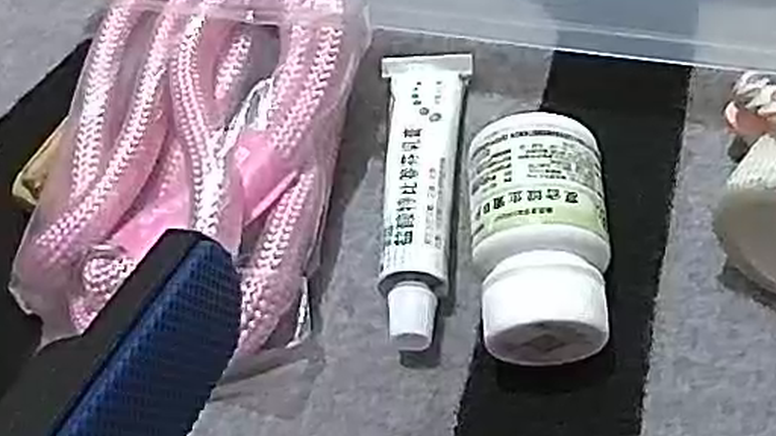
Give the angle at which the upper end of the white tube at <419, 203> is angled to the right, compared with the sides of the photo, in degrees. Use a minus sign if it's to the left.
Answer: 4
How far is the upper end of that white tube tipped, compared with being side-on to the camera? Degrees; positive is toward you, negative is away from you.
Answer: -39
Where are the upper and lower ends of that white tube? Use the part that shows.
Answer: <431, 51> and <410, 353>
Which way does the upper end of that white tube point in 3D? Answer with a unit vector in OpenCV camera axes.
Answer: [0.08, -0.80, 0.59]
